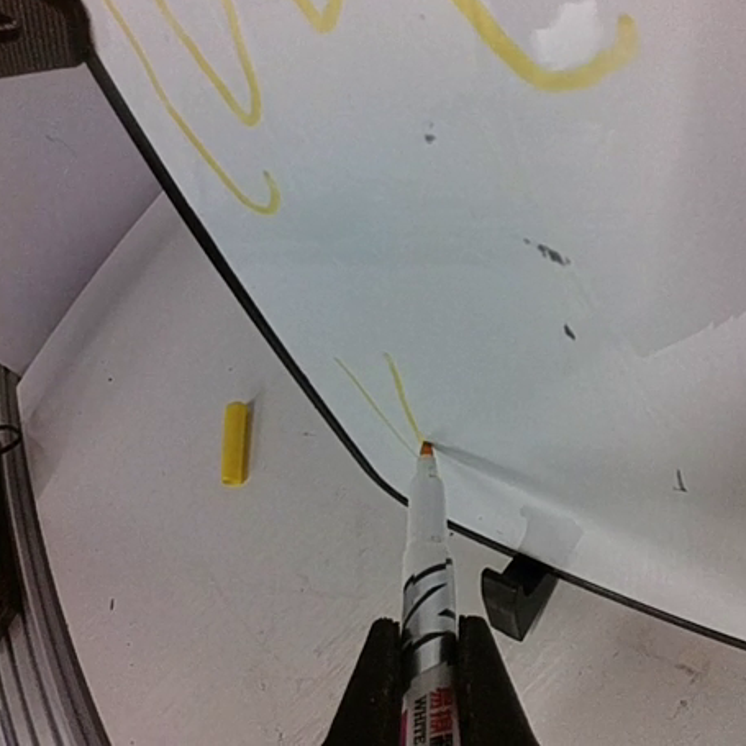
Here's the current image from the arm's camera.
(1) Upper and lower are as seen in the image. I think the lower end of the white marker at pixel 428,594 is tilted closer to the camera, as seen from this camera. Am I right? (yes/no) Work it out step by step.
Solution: Ends: lower 432,745; upper 425,443
Axis, upper to lower (right, down, forward): (-0.07, 0.47, -0.88)
Result: yes
